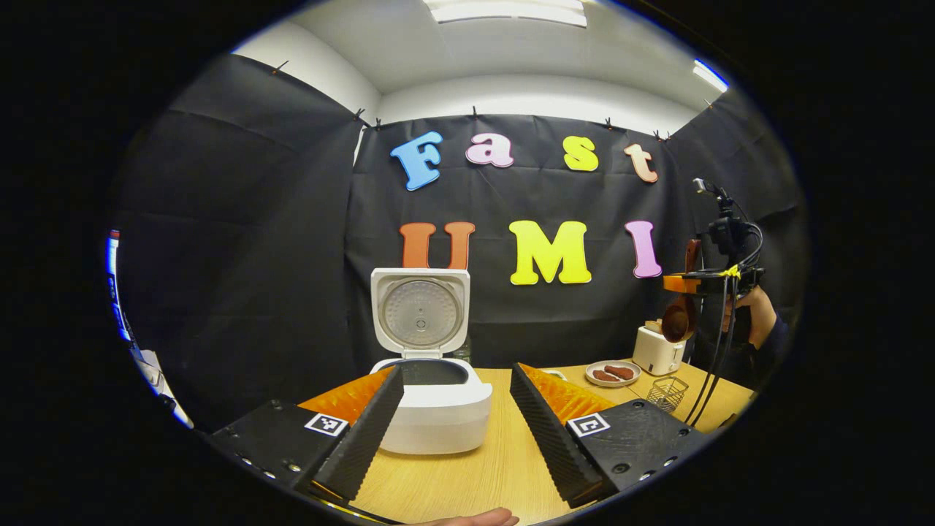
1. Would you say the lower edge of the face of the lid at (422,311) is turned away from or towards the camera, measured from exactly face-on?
Away from the camera
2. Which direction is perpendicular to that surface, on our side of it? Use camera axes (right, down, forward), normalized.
x=0.18, y=0.11, z=-0.98
